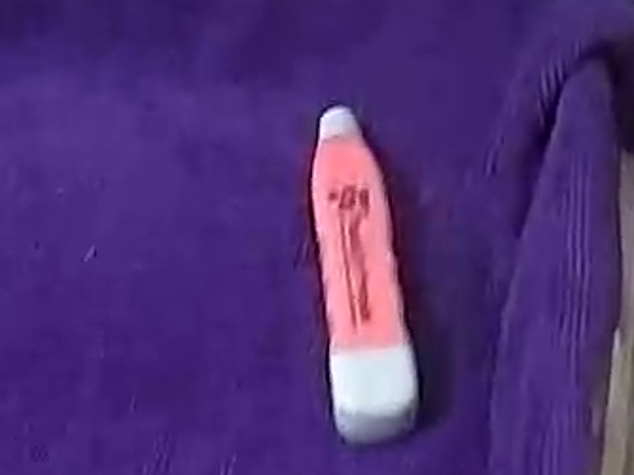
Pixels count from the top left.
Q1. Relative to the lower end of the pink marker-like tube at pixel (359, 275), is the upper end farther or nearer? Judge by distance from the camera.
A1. Farther.

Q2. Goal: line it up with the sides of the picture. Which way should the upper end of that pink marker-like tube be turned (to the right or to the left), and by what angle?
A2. Turn it 7° to the right.

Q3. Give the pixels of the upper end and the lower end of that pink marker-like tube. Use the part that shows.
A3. (338, 107) and (379, 443)

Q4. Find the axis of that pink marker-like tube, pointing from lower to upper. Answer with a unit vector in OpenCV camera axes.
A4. (-0.06, -0.71, 0.70)

